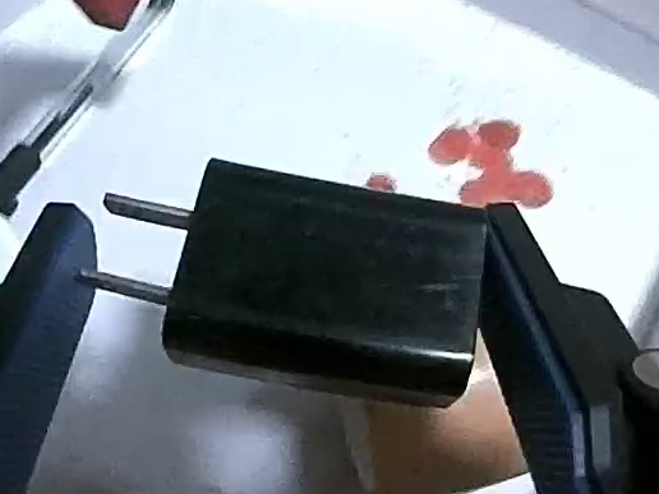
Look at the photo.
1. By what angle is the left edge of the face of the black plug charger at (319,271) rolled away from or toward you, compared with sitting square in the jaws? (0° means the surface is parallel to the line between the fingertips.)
0°.
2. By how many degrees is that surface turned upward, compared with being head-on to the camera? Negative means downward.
19
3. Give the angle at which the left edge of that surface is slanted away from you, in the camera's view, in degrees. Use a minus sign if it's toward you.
-3
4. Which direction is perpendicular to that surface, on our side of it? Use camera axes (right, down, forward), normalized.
[0.06, -0.36, -0.93]
